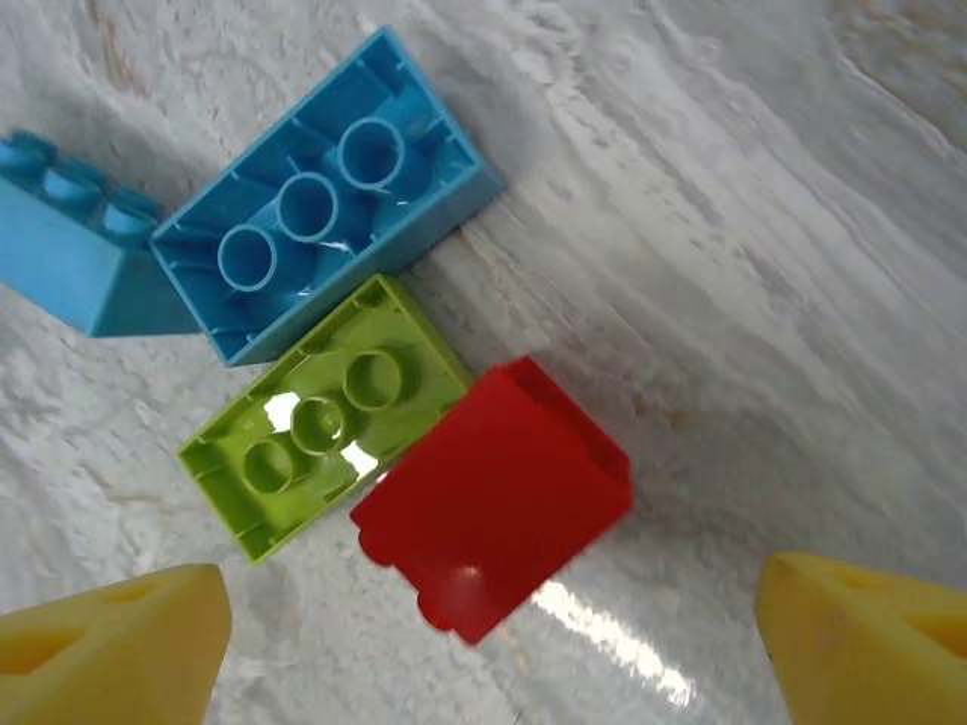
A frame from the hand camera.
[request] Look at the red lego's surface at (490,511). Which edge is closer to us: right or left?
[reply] The right edge.
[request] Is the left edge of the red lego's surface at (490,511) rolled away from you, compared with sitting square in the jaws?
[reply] Yes.
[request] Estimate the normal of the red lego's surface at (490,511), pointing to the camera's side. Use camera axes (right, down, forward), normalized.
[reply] (-0.24, 0.08, -0.97)
